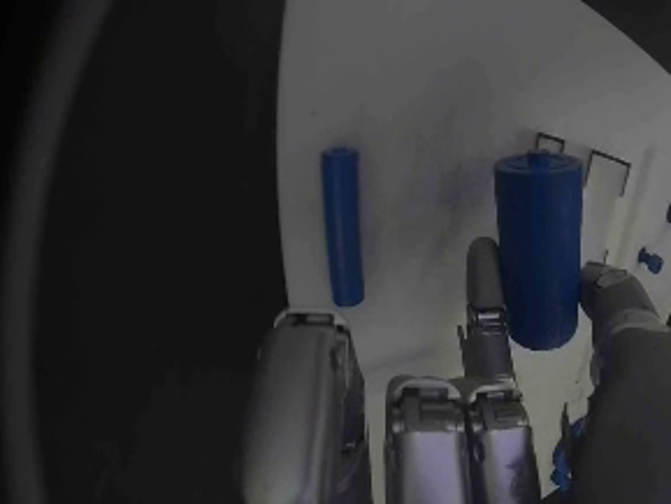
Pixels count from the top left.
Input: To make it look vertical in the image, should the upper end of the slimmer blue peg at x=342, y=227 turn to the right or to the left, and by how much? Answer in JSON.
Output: {"turn": "right", "degrees": 4}
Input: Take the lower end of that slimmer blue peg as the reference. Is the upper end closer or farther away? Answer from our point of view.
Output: Closer.
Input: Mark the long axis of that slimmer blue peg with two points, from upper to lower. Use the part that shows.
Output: x=339, y=147 and x=350, y=306
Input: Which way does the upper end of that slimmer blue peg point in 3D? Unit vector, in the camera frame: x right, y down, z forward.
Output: (-0.13, -0.93, -0.33)
